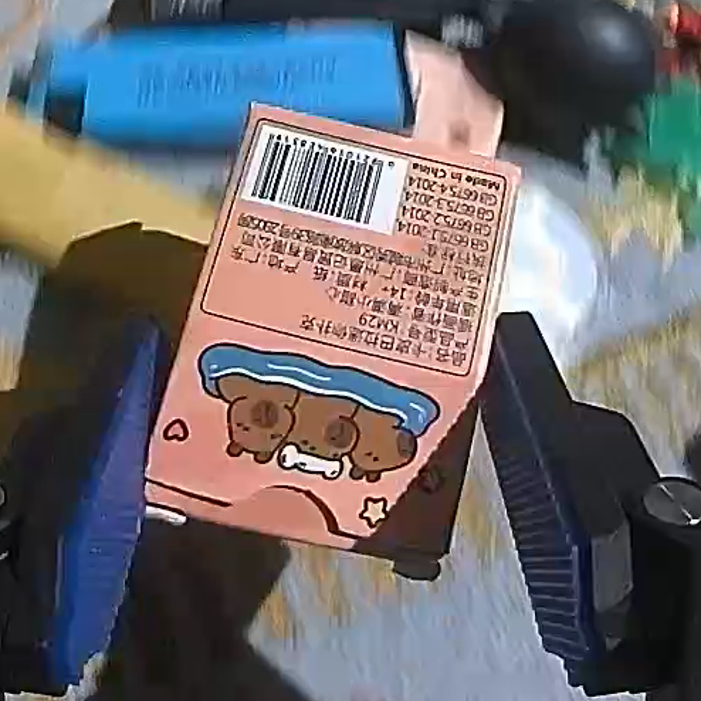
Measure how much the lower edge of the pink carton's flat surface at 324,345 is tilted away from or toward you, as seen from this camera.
6° toward me
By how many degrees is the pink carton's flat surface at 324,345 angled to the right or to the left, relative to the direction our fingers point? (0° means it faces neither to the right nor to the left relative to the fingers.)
2° to the right
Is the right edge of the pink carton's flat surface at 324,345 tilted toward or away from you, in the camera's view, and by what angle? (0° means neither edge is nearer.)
3° away from me
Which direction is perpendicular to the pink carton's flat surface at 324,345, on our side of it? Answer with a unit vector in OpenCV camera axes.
x=0.07, y=-0.10, z=-0.99
